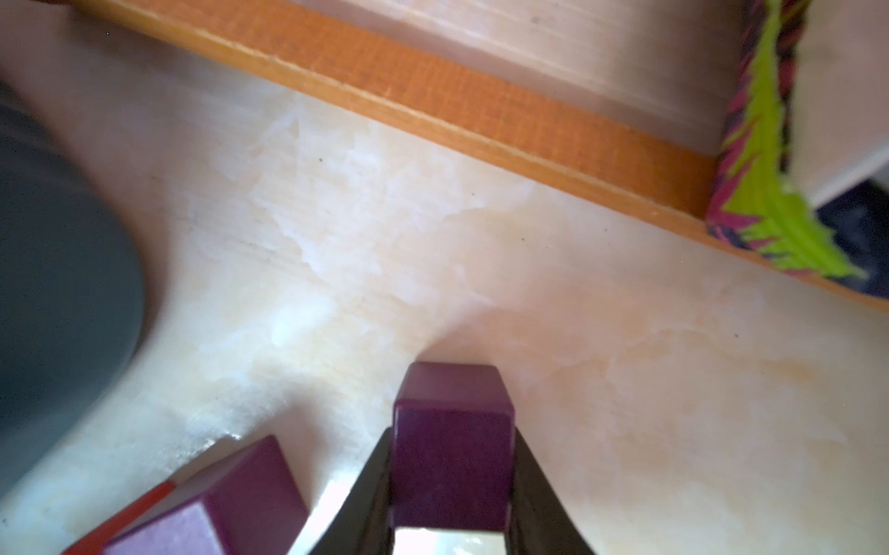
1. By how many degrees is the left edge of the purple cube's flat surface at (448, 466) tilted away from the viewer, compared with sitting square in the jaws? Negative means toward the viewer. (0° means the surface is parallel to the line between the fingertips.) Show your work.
Normal (right, down, forward): x=-0.01, y=0.01, z=-1.00
Line between the fingertips: x=1.00, y=0.01, z=-0.01
Result: 0
